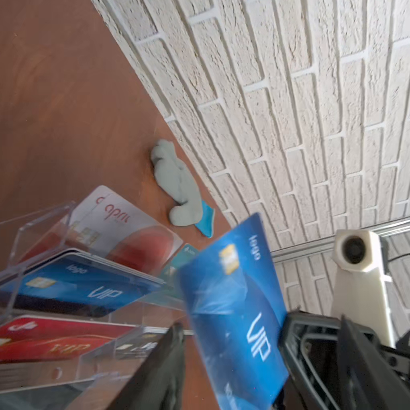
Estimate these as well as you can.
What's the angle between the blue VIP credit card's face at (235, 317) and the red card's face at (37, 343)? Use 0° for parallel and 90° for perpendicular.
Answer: 59°
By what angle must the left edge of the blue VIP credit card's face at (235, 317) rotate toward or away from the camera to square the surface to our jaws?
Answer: turn it 48° away from the camera
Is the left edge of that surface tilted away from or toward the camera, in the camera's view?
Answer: toward the camera
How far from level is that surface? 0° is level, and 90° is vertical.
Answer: 34°
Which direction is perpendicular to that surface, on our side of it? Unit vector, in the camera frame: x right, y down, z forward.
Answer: x=0.60, y=-0.06, z=-0.80
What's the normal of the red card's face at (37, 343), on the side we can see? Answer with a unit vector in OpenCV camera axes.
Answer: x=0.24, y=0.81, z=-0.53
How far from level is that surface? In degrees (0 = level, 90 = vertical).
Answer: 78°
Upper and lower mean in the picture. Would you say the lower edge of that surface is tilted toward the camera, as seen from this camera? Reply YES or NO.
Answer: NO
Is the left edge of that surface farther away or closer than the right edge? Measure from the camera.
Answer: closer
